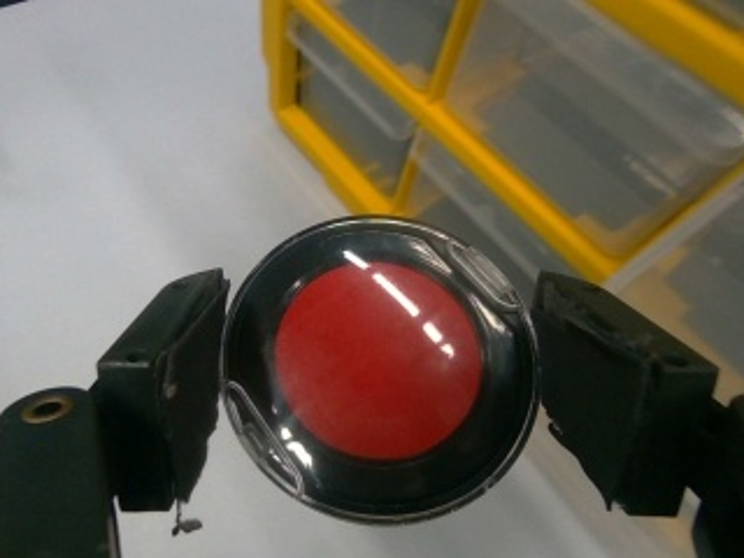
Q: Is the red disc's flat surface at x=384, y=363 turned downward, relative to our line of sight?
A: Nope
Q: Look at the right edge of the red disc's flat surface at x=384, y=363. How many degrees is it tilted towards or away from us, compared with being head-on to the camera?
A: 5 degrees away from us
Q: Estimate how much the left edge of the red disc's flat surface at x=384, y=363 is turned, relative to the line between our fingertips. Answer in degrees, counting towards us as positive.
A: -2
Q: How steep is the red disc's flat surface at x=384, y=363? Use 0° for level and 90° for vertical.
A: 6 degrees
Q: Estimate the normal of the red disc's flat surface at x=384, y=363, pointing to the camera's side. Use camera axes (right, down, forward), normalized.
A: x=0.06, y=-0.46, z=-0.89
